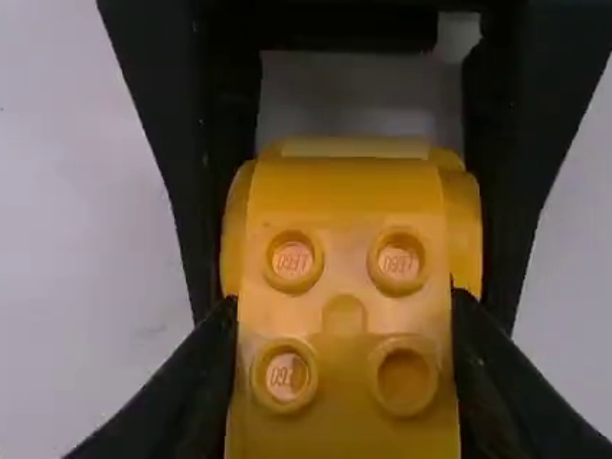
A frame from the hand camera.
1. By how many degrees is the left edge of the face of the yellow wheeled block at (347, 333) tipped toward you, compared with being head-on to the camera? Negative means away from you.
-3
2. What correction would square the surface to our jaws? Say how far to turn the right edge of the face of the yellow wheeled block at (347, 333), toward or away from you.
Turn it away from me by 3°.
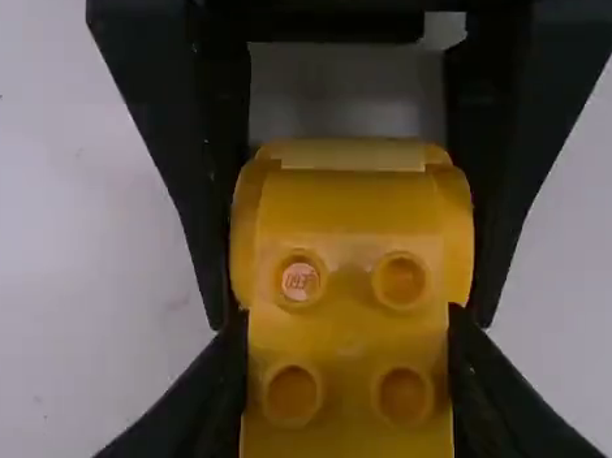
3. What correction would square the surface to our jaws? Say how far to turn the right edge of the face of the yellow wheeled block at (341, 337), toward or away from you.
Turn it away from me by 1°.
